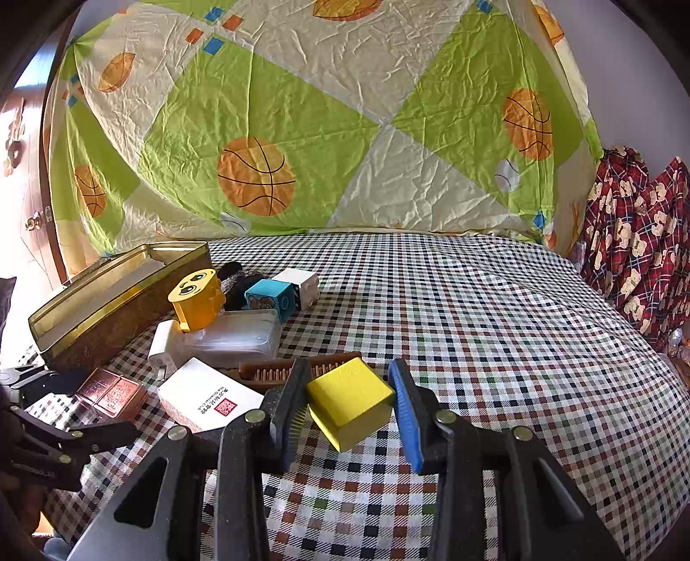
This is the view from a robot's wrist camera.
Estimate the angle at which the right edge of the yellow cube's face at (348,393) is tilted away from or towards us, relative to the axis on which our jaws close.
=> towards us by 3°
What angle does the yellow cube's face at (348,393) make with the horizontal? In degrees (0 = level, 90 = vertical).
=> 11°
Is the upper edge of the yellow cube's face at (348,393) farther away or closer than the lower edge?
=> farther away
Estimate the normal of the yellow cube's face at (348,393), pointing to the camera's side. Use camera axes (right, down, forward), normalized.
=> x=-0.06, y=-0.80, z=-0.60
